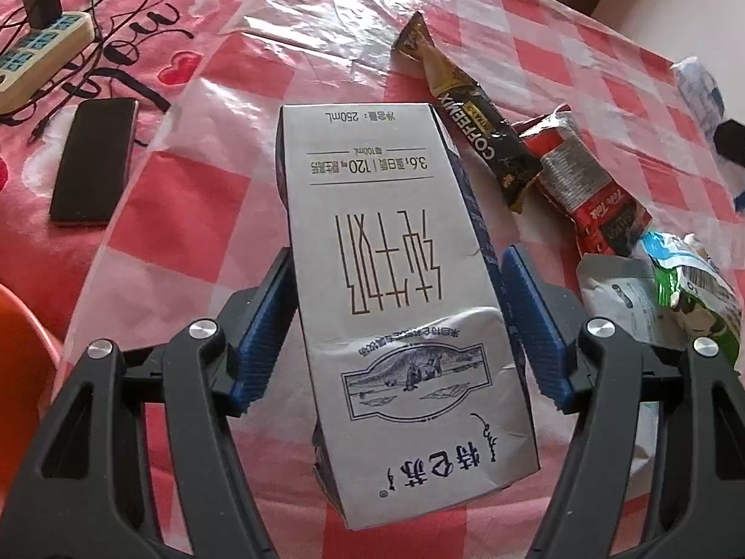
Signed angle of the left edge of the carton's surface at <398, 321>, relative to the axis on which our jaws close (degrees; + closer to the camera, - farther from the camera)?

10

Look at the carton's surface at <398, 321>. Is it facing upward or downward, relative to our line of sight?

up

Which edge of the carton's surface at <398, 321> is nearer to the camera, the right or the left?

left

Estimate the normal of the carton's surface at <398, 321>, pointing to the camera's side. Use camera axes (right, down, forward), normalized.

(0.13, -0.31, -0.94)

